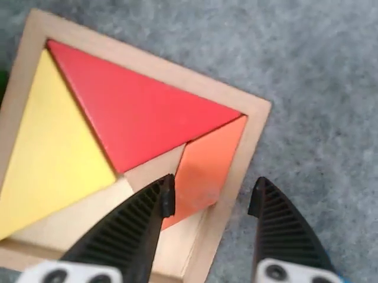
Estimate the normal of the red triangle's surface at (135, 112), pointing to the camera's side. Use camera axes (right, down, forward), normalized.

(0.12, 0.14, -0.98)

